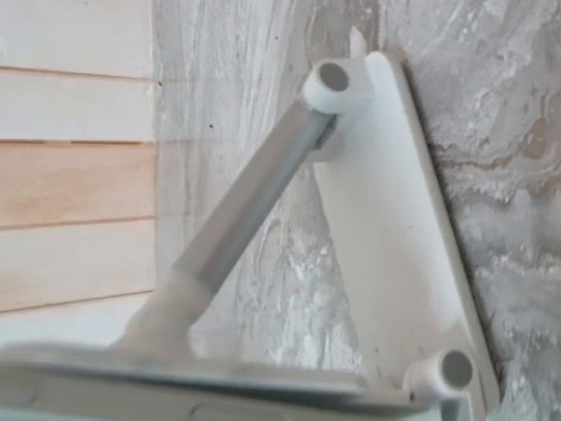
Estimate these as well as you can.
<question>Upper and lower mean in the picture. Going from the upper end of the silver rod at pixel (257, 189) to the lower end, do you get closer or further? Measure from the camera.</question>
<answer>closer</answer>
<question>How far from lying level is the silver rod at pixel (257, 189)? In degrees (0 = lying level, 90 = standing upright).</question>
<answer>42 degrees</answer>
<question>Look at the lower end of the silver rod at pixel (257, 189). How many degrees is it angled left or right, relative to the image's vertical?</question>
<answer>left by 34 degrees</answer>
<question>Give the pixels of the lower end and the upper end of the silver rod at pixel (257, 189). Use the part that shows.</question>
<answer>(193, 283) and (315, 103)</answer>
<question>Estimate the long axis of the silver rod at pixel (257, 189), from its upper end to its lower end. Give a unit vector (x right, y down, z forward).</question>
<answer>x=-0.47, y=0.77, z=-0.43</answer>
